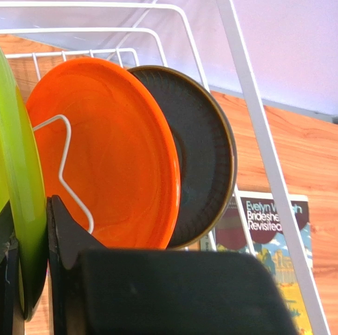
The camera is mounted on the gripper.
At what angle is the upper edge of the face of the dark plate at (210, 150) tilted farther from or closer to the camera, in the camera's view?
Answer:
farther by 6 deg
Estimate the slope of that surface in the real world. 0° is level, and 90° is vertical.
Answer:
50 deg
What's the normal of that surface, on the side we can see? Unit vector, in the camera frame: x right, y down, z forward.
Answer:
(-0.14, -0.05, -0.99)
